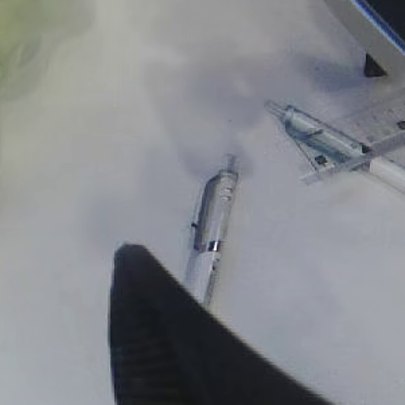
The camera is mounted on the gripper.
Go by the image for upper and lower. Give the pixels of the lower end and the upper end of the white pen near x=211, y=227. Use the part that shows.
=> x=193, y=301 and x=229, y=155
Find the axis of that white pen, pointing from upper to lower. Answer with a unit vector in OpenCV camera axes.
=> x=-0.23, y=0.88, z=-0.42
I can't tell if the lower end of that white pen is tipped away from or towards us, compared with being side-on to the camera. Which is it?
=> towards
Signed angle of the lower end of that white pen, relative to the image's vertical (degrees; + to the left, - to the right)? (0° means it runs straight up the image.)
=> 14
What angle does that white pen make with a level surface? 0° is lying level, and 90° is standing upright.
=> 1°
